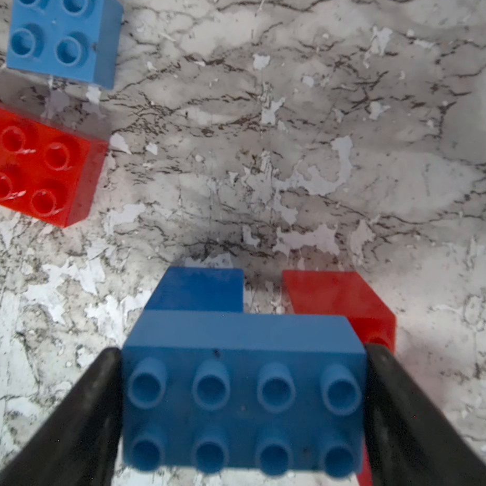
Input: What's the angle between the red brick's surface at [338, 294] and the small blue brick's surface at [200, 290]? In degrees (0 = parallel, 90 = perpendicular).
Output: 2°
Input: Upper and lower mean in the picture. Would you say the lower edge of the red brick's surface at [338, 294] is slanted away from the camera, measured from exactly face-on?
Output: Nope
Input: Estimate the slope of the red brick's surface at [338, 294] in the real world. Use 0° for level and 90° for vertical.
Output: 88°
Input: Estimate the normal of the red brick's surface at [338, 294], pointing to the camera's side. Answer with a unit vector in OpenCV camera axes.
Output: x=0.02, y=-0.96, z=-0.29
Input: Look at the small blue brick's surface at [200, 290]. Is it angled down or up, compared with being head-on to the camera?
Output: Up
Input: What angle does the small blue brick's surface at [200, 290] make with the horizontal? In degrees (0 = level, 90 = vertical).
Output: 88°
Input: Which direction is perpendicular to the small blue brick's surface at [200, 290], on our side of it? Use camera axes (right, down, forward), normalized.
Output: x=0.05, y=-0.96, z=-0.28
